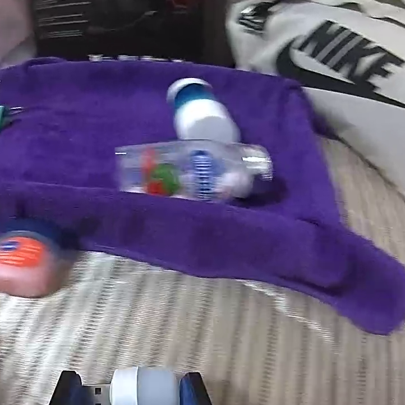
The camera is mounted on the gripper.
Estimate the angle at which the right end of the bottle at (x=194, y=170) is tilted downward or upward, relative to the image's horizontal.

3° down

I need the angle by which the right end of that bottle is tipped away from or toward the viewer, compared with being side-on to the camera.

17° away

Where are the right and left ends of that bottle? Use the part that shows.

(x=272, y=176) and (x=116, y=169)

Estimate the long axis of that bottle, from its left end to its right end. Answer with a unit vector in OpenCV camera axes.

(0.95, 0.02, 0.30)

